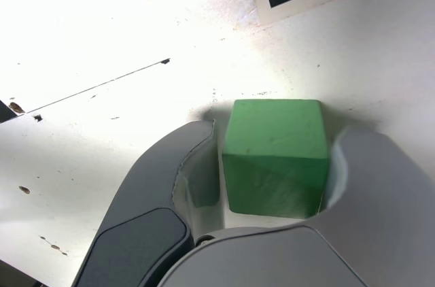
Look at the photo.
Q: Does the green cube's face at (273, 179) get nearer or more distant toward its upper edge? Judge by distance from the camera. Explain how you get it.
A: Normal (right, down, forward): x=-0.20, y=0.58, z=-0.79
Result: Nearer.
